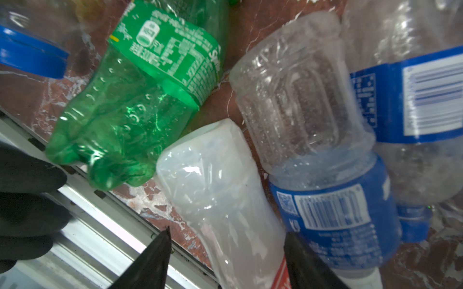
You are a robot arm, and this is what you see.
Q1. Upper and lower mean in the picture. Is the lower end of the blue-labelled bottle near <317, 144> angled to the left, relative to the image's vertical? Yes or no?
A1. No.

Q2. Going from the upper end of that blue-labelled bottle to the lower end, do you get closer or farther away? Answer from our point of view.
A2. Farther away.

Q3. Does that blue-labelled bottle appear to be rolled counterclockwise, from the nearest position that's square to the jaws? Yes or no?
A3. Yes.

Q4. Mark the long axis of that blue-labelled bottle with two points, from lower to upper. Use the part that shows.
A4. <366, 288> and <277, 30>

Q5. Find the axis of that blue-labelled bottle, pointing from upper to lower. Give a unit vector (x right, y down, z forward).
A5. (0.39, 0.91, 0.11)

